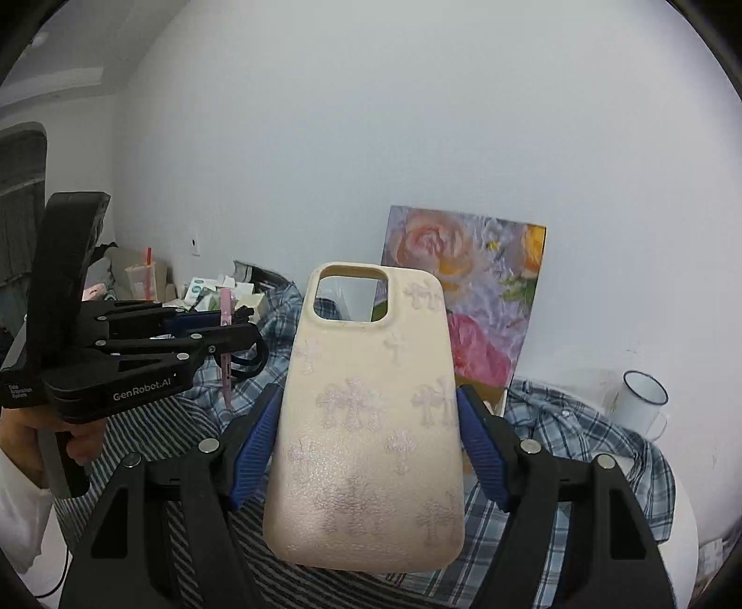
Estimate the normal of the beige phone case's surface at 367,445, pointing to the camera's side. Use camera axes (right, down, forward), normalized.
(0.03, -0.71, -0.71)
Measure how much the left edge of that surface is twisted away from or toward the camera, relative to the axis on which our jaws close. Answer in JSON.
{"direction": "toward", "degrees": 1}
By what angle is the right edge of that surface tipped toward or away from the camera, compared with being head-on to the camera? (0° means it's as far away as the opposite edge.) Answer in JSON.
{"direction": "away", "degrees": 1}
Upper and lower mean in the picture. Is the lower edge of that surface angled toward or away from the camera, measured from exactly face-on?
toward
